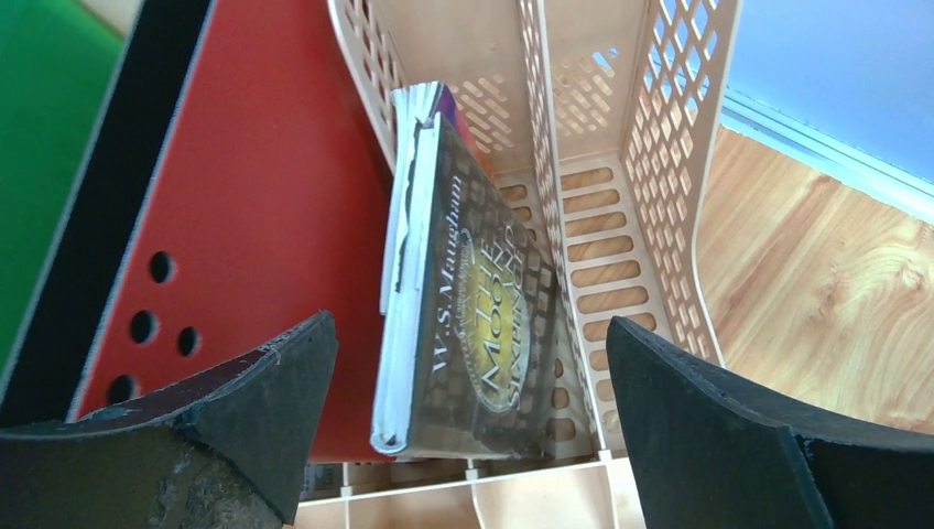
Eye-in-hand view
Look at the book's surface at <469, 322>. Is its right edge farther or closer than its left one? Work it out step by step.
Normal (right, down, forward): x=0.90, y=-0.08, z=-0.42
Result: Farther.

